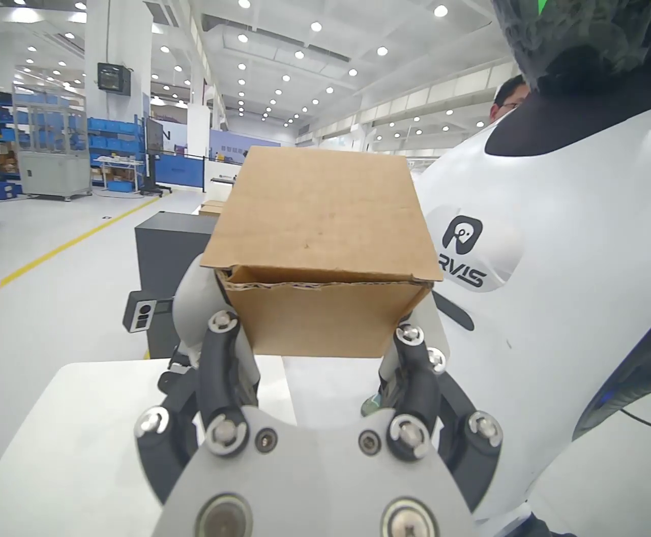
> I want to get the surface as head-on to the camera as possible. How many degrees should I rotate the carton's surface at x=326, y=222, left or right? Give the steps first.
Normal (right, down, forward): [0.06, -0.57, -0.82]
Result: Turn it 5° left
